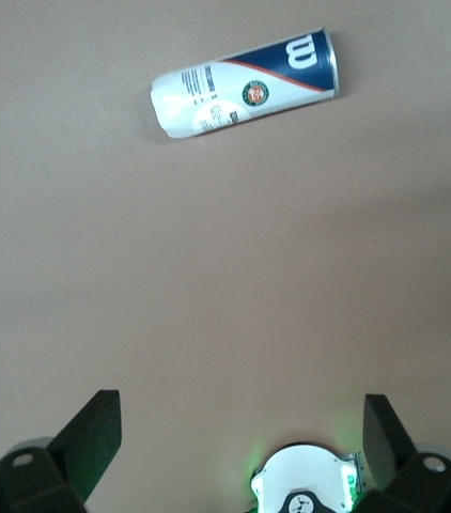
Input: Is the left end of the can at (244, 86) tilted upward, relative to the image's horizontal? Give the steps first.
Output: Ends: left (156, 113); right (335, 59)
Result: No
